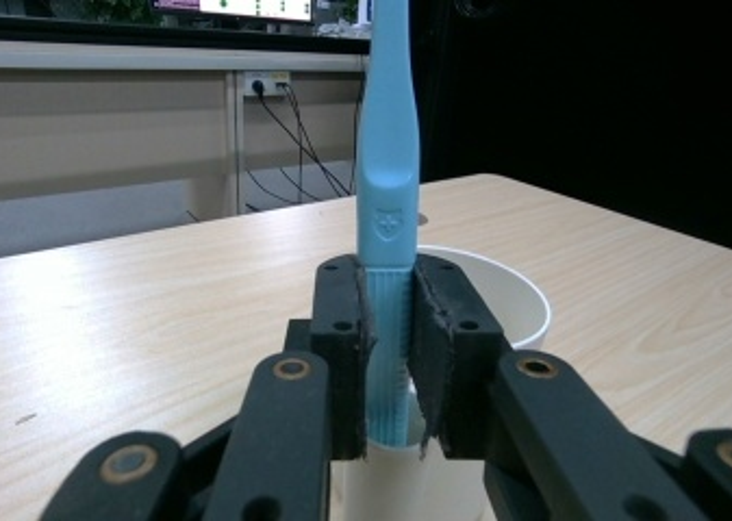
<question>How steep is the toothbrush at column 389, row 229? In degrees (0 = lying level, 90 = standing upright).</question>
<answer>75 deg</answer>
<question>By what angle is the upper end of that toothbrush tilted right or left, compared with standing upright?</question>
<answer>7 deg left</answer>
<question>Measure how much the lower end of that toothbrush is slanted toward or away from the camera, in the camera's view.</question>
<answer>11 deg away from the camera</answer>
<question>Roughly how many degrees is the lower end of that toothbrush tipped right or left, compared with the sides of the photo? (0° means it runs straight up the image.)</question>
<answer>0 deg</answer>
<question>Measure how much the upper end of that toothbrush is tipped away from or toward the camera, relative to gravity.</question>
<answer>14 deg away from the camera</answer>
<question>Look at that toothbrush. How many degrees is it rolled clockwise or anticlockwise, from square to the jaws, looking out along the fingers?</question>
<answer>1 deg anticlockwise</answer>
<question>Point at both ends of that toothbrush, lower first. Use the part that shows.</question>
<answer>column 389, row 446 and column 389, row 0</answer>
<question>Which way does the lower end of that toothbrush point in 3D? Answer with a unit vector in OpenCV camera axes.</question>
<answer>x=0.01, y=0.98, z=0.22</answer>
